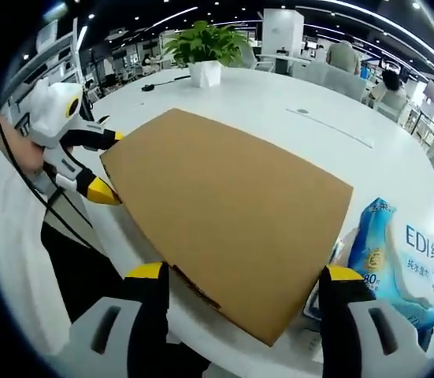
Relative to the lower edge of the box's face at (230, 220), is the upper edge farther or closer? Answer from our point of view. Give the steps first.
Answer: Normal (right, down, forward): [-0.12, -0.62, -0.77]
Result: farther
